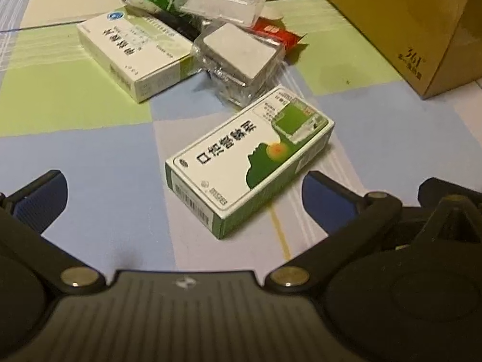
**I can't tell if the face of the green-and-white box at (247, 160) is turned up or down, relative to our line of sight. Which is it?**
Up

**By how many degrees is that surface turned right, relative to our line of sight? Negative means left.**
8

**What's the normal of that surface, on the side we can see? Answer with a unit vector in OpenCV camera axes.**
x=0.10, y=-0.53, z=-0.84

